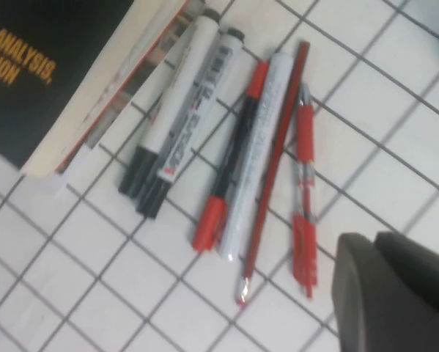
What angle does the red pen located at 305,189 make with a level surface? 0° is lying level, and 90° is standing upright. 1°.
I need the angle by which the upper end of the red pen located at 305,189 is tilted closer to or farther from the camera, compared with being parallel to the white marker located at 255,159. 1° closer.
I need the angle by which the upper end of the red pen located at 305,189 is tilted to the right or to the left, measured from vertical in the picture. 0°.
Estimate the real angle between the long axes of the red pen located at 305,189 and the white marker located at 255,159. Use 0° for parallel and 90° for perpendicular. 15°.
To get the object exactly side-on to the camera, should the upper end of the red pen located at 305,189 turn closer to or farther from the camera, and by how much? Turn it 1° closer to the camera.
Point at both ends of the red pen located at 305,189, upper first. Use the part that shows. 306,83 and 304,297
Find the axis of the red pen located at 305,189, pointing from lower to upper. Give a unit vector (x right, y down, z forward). [0.01, -1.00, 0.04]
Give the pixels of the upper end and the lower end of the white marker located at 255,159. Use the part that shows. 284,54 and 227,259
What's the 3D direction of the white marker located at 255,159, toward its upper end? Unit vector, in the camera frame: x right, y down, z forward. [0.27, -0.96, 0.00]
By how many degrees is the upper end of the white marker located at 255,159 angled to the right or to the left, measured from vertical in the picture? 16° right.
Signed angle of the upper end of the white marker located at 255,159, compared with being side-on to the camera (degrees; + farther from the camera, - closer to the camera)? 3
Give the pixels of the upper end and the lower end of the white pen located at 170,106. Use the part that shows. 216,12 and 126,194
